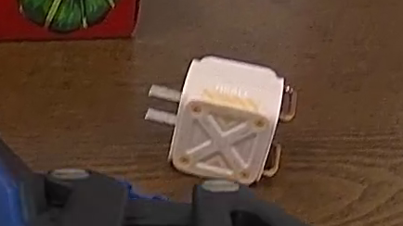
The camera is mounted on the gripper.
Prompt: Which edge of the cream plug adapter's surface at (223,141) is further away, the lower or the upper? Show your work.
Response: Normal (right, down, forward): (-0.17, 0.56, -0.81)
Result: lower

